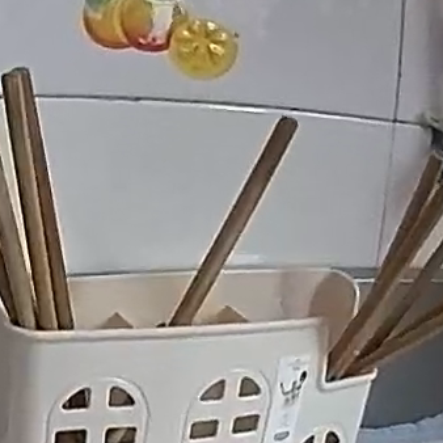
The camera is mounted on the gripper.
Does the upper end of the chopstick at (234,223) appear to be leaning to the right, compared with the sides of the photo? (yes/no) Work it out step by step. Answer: Ends: upper (291,116); lower (175,329)
Result: yes
